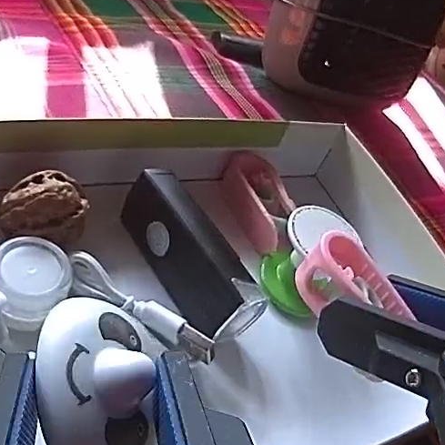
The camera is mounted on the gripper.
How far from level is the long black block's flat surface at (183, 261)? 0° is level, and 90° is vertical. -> 80°
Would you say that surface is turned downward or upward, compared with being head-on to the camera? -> Down
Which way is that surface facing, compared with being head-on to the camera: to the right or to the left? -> Left
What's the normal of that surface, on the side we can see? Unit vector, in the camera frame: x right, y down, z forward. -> x=-0.66, y=0.10, z=-0.75
